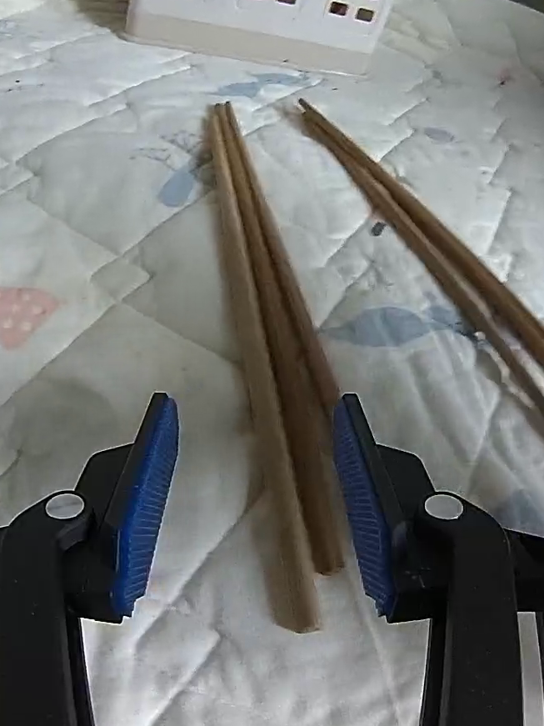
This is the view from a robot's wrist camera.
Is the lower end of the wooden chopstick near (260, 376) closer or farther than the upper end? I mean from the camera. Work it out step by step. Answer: Ends: lower (309, 631); upper (212, 117)
Axis, upper to lower (right, down, forward): x=0.17, y=0.84, z=-0.51
Result: closer
